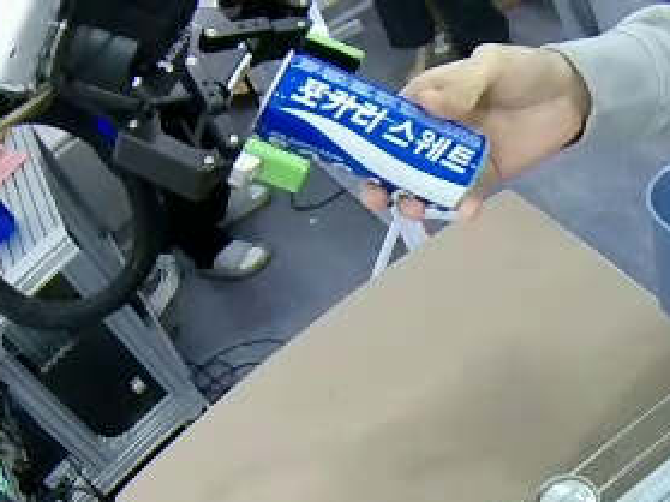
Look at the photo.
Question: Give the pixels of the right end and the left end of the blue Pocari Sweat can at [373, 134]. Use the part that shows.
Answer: [477, 179] and [269, 93]

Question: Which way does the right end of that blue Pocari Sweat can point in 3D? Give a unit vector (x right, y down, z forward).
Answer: x=0.92, y=0.37, z=0.09

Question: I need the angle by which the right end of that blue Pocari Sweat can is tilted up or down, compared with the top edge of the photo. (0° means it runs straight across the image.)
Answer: down by 23°

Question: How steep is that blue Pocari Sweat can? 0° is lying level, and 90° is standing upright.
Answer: 42°

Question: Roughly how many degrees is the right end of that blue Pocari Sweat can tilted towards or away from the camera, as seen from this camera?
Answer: away from the camera by 4°

